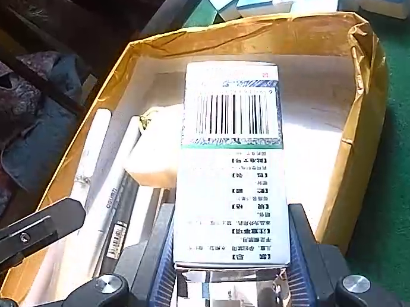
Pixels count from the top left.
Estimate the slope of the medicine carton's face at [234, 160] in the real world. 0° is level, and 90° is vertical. 31 degrees
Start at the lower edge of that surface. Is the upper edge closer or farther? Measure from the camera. farther
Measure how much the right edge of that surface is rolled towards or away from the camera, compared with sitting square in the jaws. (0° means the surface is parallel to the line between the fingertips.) 1 degree towards
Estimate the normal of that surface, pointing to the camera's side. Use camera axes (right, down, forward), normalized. (-0.06, -0.46, -0.89)
